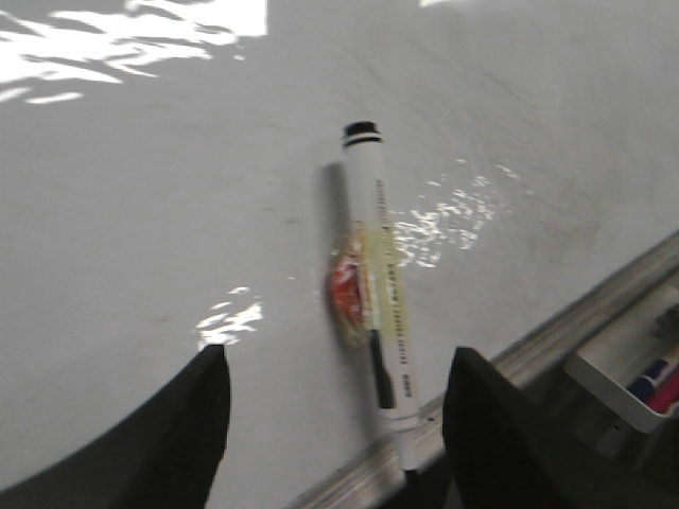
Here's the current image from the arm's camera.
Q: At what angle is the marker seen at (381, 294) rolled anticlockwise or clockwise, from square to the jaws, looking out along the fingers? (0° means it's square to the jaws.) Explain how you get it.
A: Ends: upper (357, 122); lower (409, 485)
Axis, lower to upper (right, down, forward): x=-0.12, y=-0.98, z=0.18
Fingers: x=-0.01, y=-0.39, z=0.92
Result: anticlockwise by 10°
